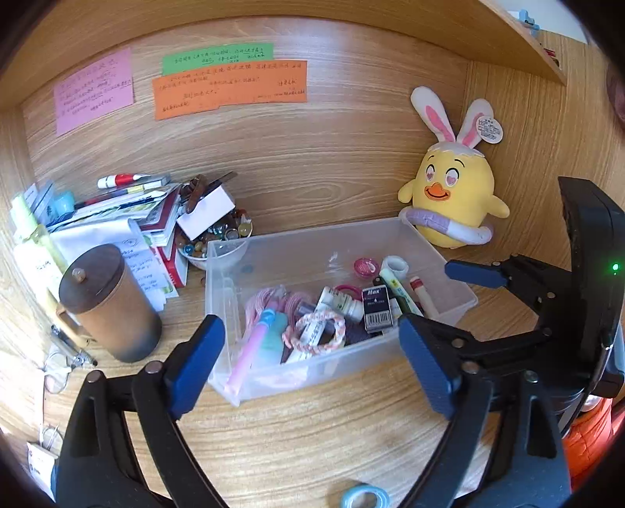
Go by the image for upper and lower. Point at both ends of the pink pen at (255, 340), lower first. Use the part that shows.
(229, 393) and (283, 285)

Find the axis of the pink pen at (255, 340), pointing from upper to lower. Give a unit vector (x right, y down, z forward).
(-0.12, 0.33, -0.94)

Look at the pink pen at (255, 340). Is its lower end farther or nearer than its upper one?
Nearer.

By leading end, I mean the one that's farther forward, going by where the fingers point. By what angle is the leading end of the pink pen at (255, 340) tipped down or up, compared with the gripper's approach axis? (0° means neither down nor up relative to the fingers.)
4° up.

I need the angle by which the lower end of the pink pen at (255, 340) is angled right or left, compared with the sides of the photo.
27° left.

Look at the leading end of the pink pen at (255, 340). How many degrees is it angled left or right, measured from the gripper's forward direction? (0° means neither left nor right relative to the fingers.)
8° right.

